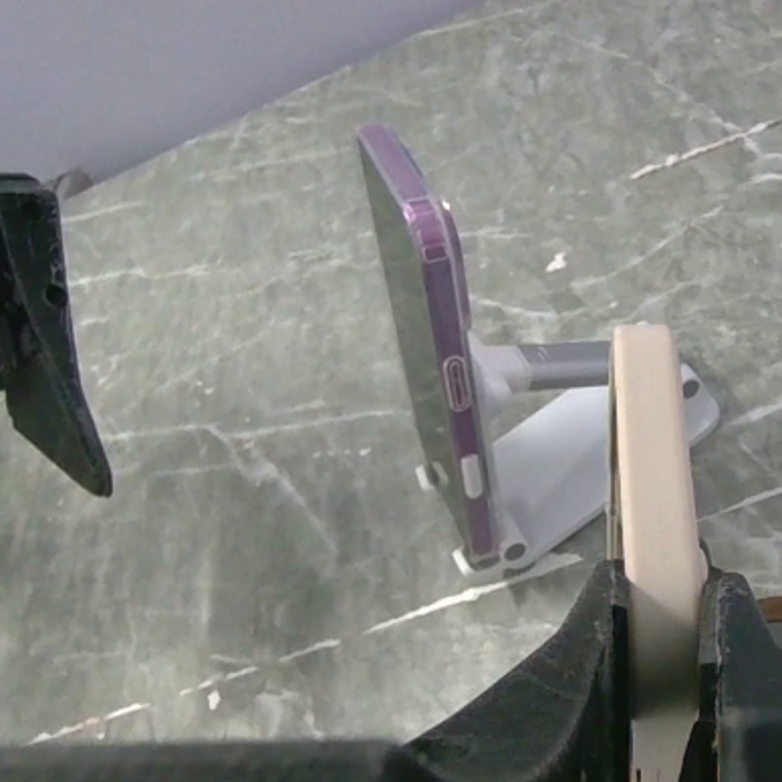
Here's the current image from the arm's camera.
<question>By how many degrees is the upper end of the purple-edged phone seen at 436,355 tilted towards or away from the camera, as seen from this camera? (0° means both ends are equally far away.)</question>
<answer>34° towards the camera</answer>
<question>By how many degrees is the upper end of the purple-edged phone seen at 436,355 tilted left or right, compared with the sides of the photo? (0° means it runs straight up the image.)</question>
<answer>11° left</answer>
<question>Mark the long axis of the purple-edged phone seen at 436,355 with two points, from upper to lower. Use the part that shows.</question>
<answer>390,123 and 479,568</answer>
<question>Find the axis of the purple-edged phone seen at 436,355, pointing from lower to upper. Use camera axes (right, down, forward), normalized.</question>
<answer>(-0.18, -0.82, -0.55)</answer>
